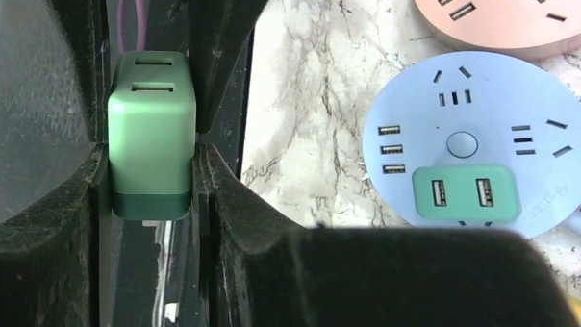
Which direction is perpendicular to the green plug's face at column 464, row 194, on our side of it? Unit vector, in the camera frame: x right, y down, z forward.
x=-0.39, y=-0.04, z=-0.92
